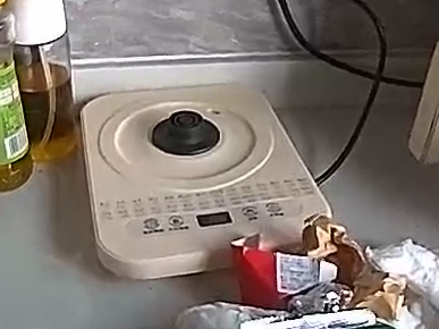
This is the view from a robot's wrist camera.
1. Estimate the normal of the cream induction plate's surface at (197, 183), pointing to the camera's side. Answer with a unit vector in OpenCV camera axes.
(0.03, -0.82, -0.57)
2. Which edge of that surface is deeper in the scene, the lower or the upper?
The upper edge.
